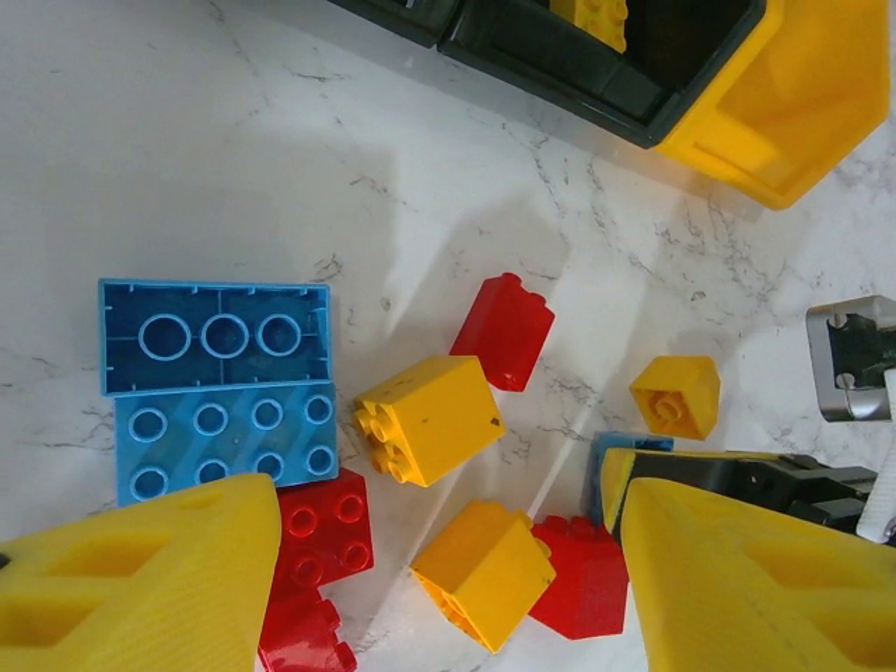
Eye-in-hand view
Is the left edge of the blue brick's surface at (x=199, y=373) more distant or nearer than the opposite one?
Nearer
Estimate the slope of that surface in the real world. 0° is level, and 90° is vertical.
4 degrees
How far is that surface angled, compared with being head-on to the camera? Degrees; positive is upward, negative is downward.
0
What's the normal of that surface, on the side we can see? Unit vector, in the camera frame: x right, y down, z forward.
[0.59, -0.05, -0.81]
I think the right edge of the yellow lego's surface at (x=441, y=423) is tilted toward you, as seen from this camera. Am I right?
No
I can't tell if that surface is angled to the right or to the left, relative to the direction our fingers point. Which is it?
Right
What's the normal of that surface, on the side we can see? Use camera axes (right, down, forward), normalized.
[0.52, -0.04, -0.85]
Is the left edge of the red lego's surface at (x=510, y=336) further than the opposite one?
No
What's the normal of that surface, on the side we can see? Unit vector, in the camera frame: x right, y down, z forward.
[0.51, -0.03, -0.86]
